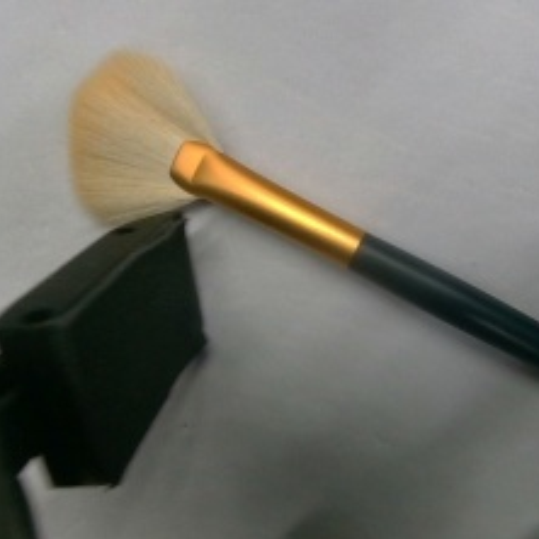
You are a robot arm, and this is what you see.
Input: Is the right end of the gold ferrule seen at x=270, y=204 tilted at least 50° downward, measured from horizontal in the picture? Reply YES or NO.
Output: NO
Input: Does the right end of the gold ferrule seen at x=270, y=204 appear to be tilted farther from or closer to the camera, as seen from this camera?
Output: Closer
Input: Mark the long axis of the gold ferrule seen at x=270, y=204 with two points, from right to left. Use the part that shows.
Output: x=356, y=249 and x=176, y=155
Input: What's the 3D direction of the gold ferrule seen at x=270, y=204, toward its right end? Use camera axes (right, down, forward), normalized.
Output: [0.86, 0.46, -0.21]
